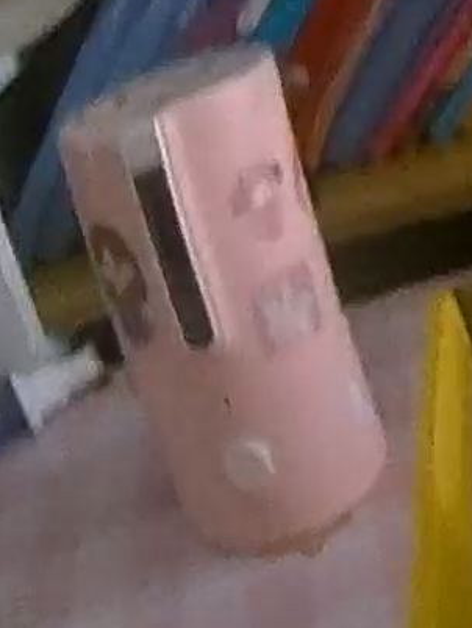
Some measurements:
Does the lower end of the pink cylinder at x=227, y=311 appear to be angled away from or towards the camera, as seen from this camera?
Away.
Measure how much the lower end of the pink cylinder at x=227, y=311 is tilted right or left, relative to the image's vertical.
16 degrees right.
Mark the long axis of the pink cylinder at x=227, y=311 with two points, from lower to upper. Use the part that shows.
x=306, y=549 and x=168, y=67
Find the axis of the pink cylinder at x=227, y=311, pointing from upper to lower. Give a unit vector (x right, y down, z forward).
x=0.29, y=0.89, z=0.36
